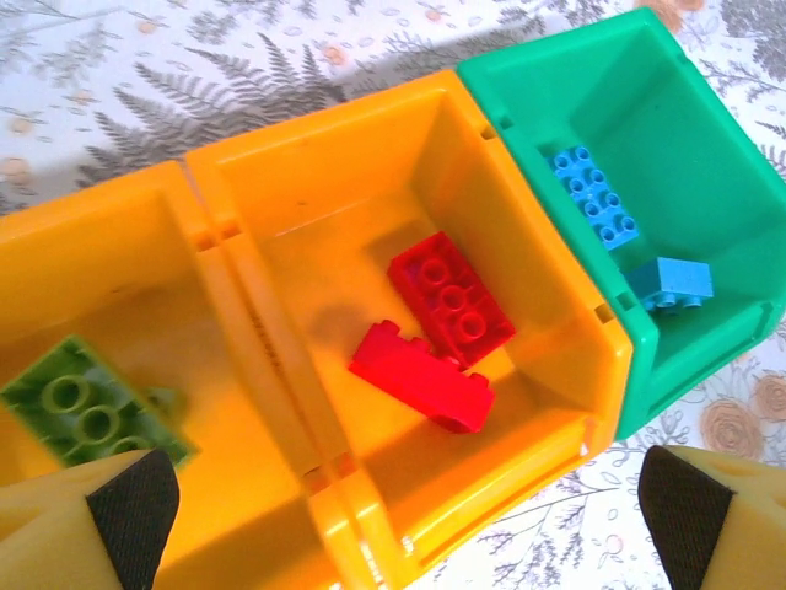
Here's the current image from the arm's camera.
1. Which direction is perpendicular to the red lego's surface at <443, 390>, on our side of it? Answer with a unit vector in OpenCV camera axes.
[0.18, -0.16, -0.97]
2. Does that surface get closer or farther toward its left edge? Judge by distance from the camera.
Closer
